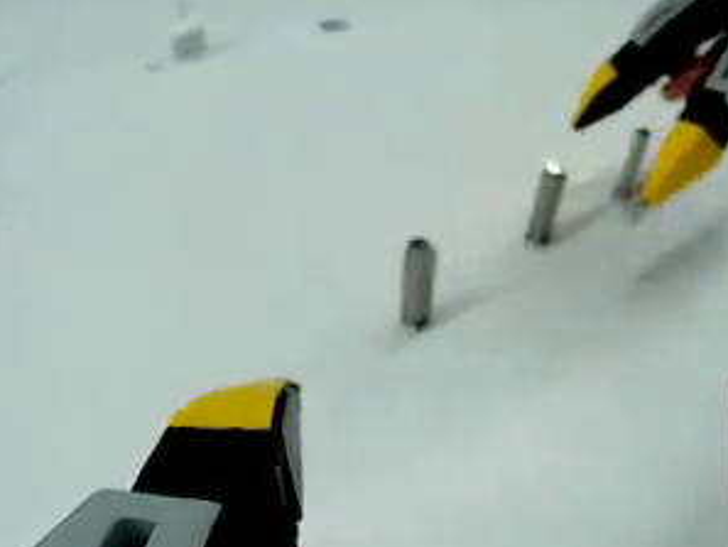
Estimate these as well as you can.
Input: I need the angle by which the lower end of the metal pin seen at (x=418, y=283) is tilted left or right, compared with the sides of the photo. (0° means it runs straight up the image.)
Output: left by 3°
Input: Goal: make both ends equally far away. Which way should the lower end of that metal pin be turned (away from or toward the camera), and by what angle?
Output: turn it toward the camera by 50°
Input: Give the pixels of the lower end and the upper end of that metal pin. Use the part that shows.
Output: (x=416, y=327) and (x=421, y=239)
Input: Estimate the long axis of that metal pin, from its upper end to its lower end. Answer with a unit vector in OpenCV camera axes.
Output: x=0.03, y=0.67, z=0.74
